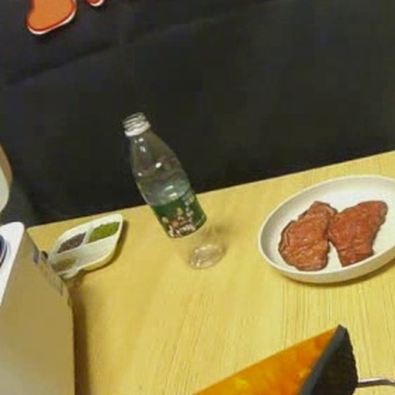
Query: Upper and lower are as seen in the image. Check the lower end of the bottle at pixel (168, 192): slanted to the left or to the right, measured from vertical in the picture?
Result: to the right
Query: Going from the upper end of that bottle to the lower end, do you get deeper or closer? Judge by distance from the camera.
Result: deeper
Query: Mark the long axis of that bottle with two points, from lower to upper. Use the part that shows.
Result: (211, 265) and (132, 115)
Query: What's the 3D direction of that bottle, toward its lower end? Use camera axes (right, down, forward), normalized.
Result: [0.42, 0.86, 0.30]
